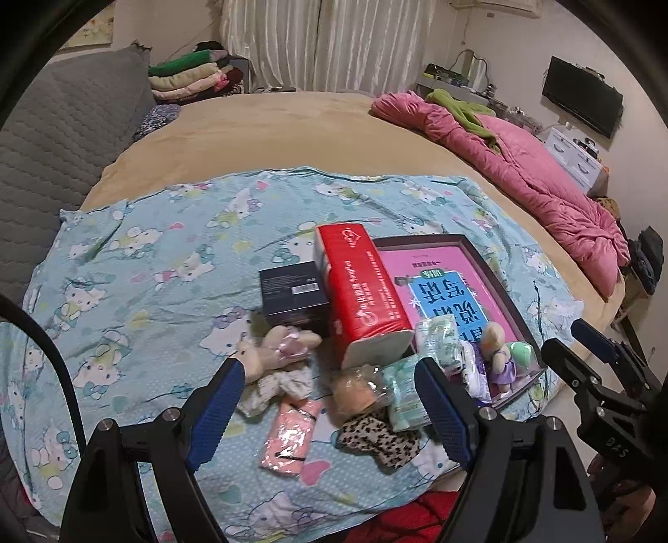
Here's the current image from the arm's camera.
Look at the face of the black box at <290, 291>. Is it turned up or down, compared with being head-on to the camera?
up
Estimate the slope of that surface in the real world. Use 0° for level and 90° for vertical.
6°
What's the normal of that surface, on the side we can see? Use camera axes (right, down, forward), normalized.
x=0.04, y=-0.70, z=-0.72
